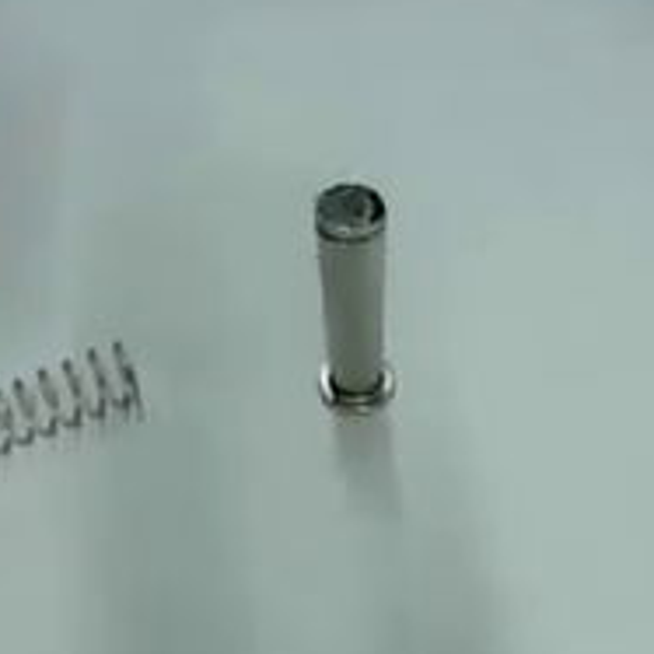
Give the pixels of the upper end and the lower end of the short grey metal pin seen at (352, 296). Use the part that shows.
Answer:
(348, 183) and (357, 411)
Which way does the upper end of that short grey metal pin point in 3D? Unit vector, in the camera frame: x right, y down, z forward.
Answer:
(-0.05, -0.57, -0.82)
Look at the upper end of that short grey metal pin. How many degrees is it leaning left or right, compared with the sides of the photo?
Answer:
Left by 2°.
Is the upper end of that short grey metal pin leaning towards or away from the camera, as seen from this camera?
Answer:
Towards.
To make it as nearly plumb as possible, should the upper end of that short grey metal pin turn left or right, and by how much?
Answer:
0°.
